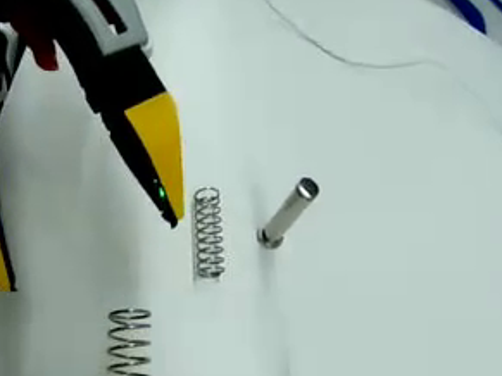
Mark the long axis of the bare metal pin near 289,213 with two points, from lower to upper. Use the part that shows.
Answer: 263,244 and 314,181
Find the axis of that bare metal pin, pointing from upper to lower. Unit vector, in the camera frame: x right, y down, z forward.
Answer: (-0.30, 0.52, 0.80)
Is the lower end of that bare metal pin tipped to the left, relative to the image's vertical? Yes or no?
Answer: yes
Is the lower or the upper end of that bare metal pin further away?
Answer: lower
